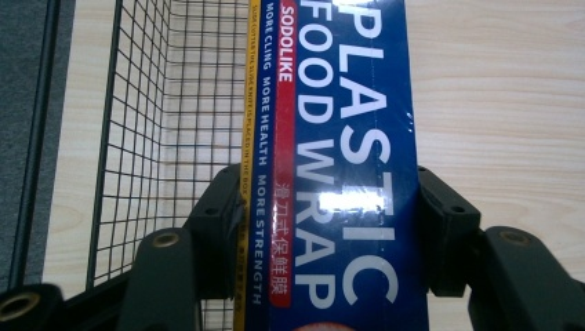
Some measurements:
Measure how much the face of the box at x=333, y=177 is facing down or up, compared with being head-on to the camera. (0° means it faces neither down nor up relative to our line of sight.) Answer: up by 12 deg
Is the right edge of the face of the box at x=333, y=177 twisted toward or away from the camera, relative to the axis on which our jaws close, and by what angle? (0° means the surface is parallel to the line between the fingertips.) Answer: away from the camera by 6 deg
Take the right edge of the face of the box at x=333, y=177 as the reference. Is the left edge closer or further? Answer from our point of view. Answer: closer
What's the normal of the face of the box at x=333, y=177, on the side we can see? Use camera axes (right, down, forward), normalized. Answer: (0.10, -0.24, -0.96)
